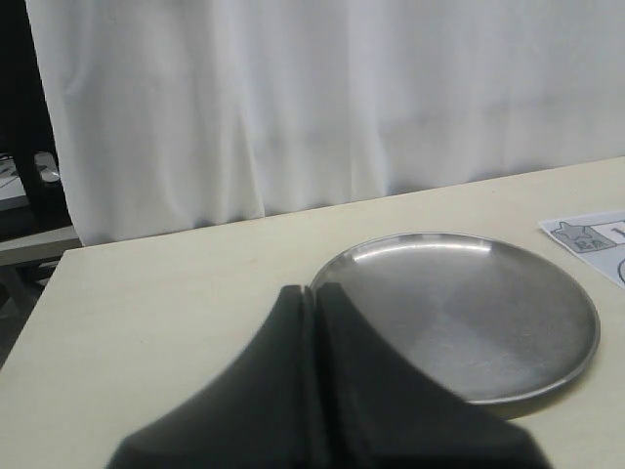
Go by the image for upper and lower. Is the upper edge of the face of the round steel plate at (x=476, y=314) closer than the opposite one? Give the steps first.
Normal (right, down, forward): (-0.08, -0.88, -0.46)
Result: No
